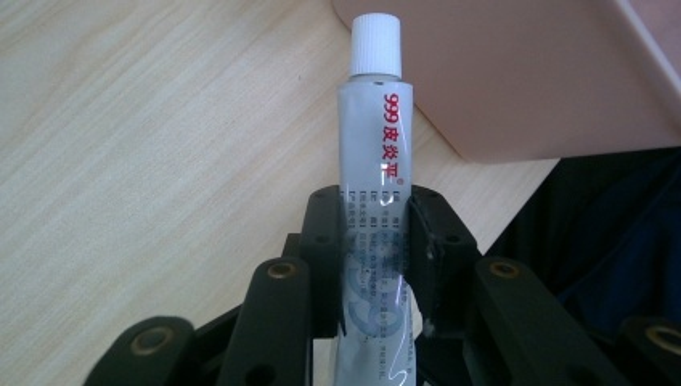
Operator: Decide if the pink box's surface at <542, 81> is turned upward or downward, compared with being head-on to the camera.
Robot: down
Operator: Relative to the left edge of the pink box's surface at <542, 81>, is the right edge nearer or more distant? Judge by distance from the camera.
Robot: nearer
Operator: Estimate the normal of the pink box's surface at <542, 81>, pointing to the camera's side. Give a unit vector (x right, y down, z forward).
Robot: [-0.67, 0.73, -0.13]
